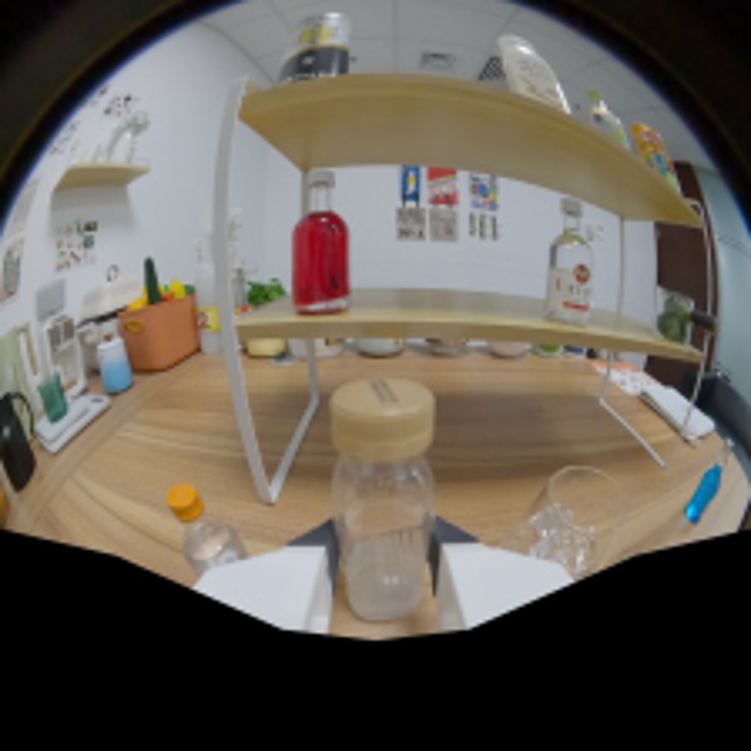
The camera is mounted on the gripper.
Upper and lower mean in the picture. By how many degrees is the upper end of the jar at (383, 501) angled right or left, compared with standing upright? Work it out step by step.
Ends: upper (383, 380); lower (382, 619)
Axis, lower to upper (right, down, forward): (-0.01, -0.98, -0.20)
Up: (0.00, -0.92, -0.38)
Result: 1 degree left
